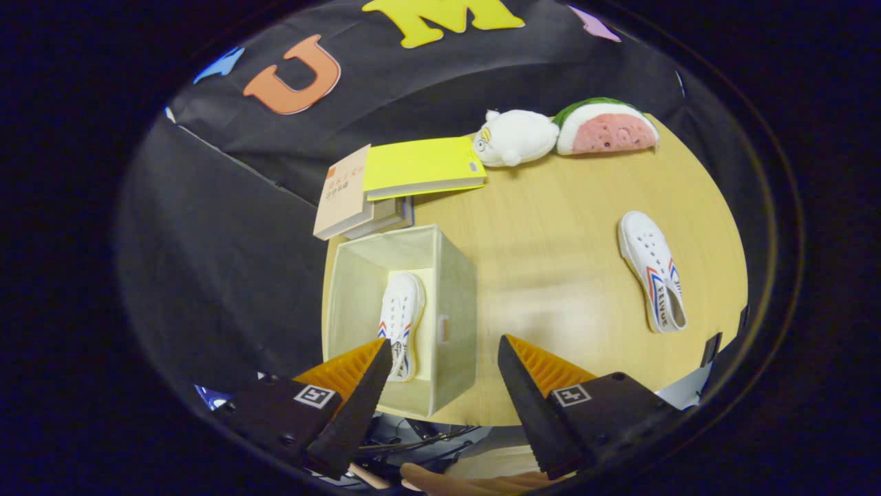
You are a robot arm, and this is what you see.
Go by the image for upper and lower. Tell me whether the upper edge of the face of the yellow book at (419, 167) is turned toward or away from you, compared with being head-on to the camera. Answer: away from me
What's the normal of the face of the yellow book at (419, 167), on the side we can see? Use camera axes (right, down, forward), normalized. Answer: [0.01, -0.38, -0.92]
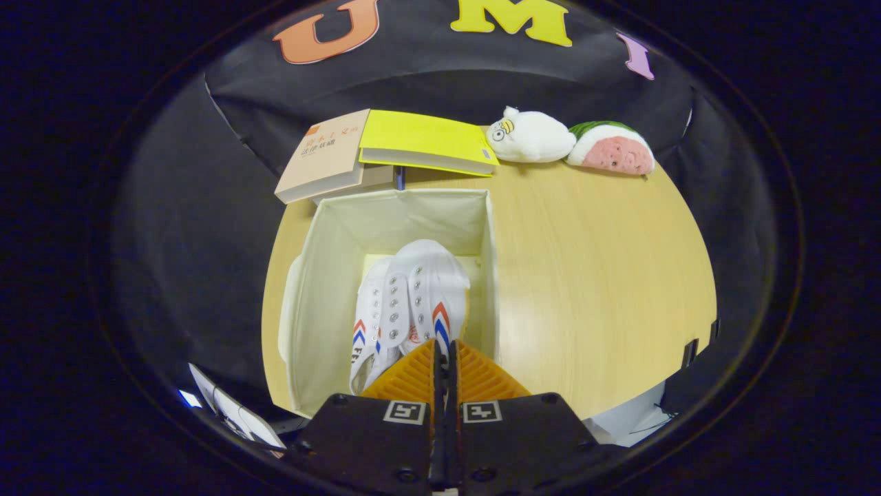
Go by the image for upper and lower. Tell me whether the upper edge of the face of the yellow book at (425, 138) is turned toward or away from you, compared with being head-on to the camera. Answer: away from me
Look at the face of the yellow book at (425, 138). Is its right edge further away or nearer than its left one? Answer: further away
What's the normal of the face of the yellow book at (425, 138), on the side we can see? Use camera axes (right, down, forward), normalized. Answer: [0.34, -0.38, -0.86]
